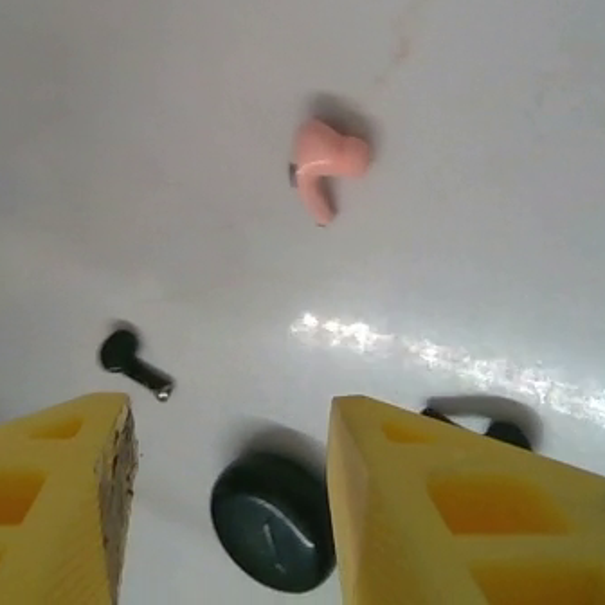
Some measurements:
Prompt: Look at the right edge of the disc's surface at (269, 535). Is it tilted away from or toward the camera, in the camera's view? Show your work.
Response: Normal (right, down, forward): (-0.37, 0.40, -0.84)
Result: toward

